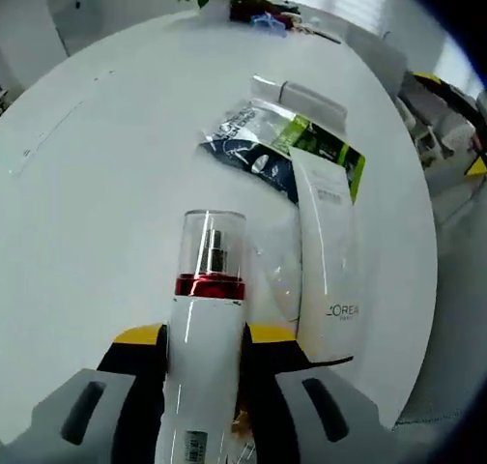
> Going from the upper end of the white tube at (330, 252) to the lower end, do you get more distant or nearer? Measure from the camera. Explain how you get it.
Ends: lower (323, 362); upper (311, 143)
Axis, upper to lower (right, down, forward): (-0.07, 0.91, -0.41)
Result: Nearer.
